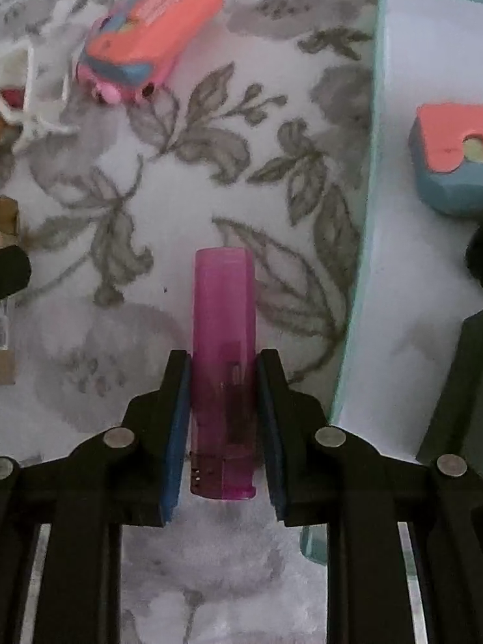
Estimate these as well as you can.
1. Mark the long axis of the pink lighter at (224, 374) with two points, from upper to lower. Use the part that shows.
(229, 247) and (218, 499)
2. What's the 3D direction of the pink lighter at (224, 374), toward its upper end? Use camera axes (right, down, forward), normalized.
(0.03, -0.99, 0.11)
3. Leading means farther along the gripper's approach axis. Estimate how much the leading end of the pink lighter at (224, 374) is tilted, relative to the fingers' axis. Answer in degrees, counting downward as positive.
-59
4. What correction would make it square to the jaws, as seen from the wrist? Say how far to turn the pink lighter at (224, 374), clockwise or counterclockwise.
Turn it counterclockwise by 3 deg.
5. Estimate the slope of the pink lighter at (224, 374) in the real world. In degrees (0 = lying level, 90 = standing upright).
0 deg.
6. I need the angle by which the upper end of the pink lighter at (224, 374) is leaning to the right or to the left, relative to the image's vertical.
To the right by 2 deg.
